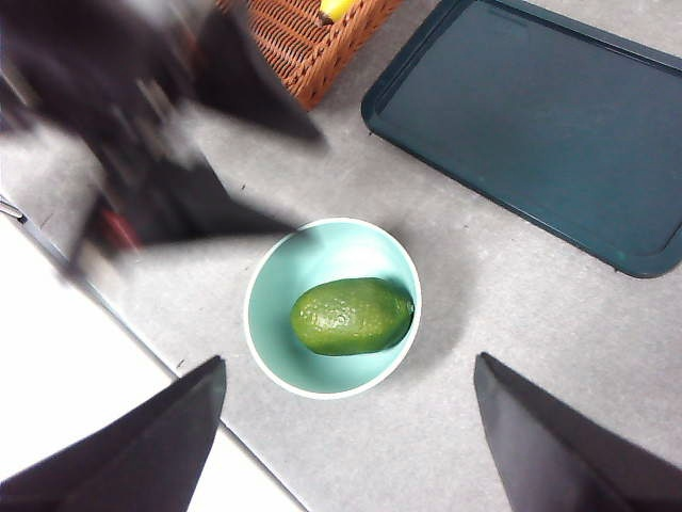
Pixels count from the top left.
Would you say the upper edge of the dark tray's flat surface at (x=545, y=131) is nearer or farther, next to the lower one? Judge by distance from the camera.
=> farther
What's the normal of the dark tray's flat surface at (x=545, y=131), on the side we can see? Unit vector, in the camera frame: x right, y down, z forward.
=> [-0.27, -0.33, -0.90]
